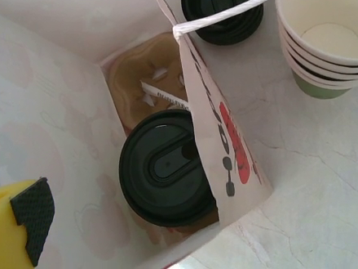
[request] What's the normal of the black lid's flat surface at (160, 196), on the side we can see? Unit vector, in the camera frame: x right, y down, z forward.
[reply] (-0.29, -0.14, -0.95)
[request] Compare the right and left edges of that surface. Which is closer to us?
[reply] right
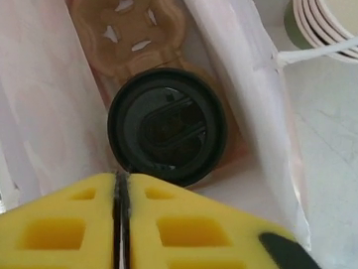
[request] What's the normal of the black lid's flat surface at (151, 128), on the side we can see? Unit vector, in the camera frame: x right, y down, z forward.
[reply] (-0.05, 0.11, -0.99)
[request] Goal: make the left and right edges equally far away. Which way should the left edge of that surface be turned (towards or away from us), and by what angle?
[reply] turn it 7° towards us
